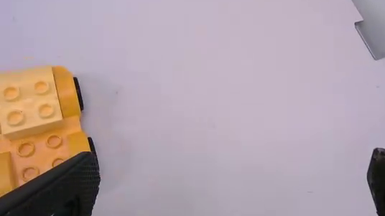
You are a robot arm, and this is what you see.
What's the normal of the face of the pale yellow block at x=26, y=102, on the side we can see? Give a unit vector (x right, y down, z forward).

[0.32, -0.28, -0.91]

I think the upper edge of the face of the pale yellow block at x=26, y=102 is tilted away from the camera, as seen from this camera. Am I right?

Yes.

